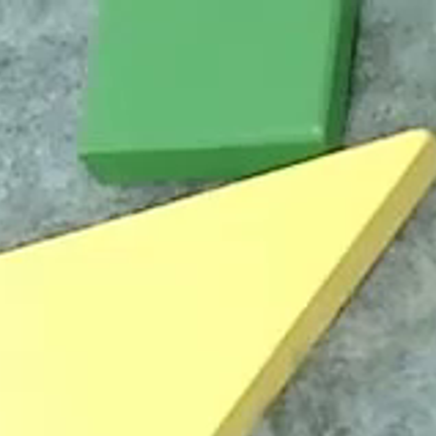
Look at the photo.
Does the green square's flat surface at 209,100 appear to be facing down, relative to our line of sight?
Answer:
No.
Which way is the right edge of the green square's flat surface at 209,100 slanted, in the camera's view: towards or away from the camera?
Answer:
Towards.
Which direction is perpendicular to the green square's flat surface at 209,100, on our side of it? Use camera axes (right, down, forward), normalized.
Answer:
(-0.35, -0.49, -0.80)
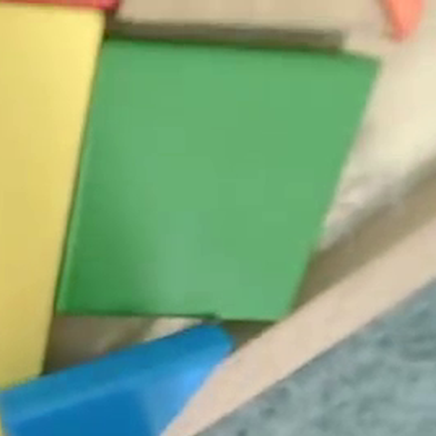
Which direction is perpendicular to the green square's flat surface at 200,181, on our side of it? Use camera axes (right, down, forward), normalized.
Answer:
(0.34, 0.37, -0.86)
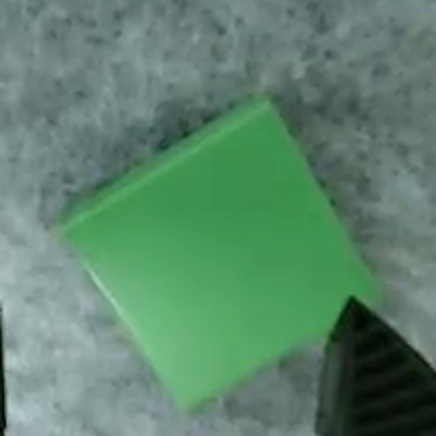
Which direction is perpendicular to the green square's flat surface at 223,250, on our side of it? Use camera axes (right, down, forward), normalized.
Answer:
(0.14, 0.27, -0.95)
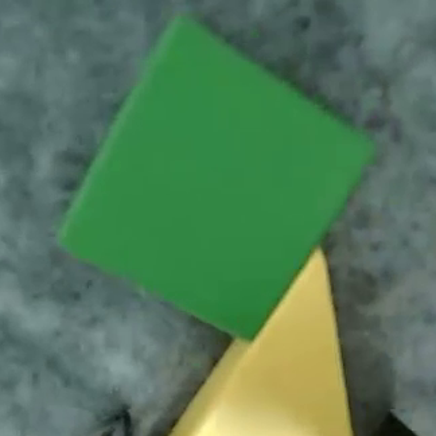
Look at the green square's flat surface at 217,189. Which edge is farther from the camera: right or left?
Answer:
Right.
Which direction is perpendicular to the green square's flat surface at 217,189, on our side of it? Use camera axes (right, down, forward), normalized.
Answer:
(0.14, 0.31, -0.94)
